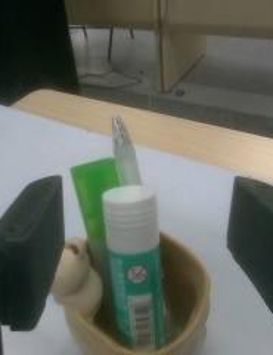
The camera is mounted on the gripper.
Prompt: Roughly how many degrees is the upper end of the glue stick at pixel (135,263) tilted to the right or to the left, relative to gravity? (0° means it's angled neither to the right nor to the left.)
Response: to the right by 5 deg

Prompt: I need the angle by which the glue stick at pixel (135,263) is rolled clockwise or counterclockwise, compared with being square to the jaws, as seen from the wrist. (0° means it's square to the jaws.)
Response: counterclockwise by 4 deg

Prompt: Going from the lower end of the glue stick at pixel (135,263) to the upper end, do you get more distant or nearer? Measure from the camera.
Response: nearer

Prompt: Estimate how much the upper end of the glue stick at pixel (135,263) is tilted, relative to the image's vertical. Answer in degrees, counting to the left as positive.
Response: 4

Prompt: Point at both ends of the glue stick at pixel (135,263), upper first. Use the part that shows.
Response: (130,186) and (140,349)

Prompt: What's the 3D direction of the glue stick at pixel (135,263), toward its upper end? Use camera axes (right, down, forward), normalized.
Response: (-0.06, -0.98, -0.20)

